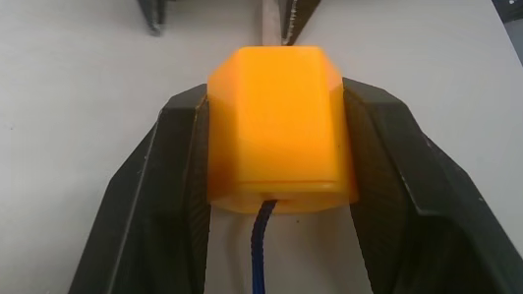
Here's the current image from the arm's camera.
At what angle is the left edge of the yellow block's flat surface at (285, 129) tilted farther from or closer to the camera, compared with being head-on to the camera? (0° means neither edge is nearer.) closer by 5°
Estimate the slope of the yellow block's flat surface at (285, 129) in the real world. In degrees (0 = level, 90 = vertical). 4°
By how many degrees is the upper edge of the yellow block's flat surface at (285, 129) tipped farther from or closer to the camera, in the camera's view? farther by 20°
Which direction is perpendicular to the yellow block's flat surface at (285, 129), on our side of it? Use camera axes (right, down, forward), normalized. (0.02, -0.29, -0.96)
